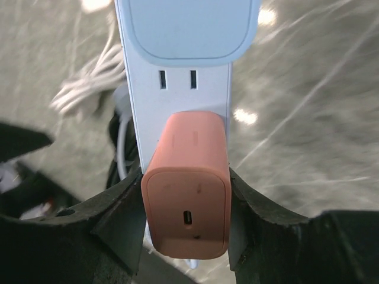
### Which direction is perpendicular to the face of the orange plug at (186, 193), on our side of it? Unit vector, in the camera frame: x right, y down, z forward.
(-0.10, 0.49, -0.86)

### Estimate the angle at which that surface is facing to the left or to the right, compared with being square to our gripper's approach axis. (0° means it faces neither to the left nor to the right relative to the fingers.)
to the left by 4°

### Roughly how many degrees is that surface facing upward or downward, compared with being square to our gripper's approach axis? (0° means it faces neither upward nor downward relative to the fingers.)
upward by 21°

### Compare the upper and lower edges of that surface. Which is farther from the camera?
the lower edge

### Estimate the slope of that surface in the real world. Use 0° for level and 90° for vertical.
26°

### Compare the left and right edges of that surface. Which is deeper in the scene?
the left edge

